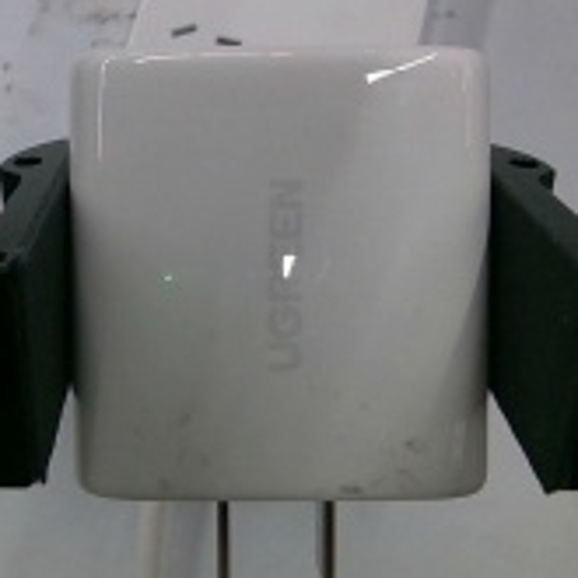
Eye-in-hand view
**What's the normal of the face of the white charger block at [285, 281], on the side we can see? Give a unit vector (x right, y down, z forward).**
x=0.12, y=0.15, z=-0.98

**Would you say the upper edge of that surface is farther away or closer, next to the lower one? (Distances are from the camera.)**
Closer.

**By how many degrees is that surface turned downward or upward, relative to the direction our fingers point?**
Up by 16°.

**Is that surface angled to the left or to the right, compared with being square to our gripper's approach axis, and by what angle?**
0°.

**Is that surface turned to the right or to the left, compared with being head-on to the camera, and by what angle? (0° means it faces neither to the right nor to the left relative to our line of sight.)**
Right by 7°.

